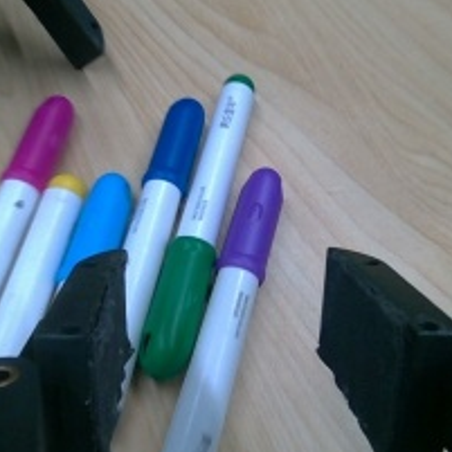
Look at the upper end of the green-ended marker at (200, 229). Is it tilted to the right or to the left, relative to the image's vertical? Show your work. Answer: Ends: upper (243, 75); lower (158, 378)
Result: right
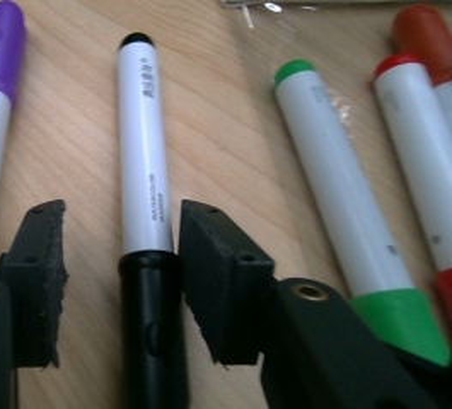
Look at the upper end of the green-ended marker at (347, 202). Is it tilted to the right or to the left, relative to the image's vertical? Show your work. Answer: Ends: upper (289, 62); lower (415, 365)
Result: left
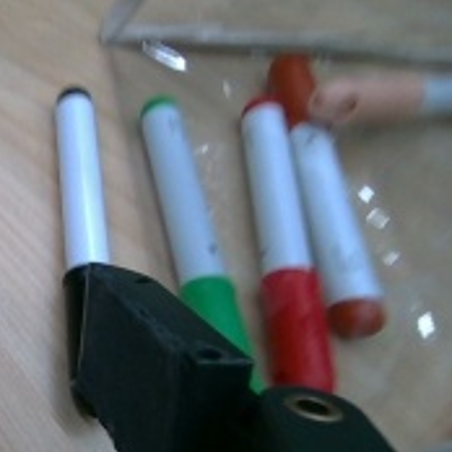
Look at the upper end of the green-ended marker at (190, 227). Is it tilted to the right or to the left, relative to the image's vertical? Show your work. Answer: Ends: upper (153, 98); lower (228, 358)
Result: left
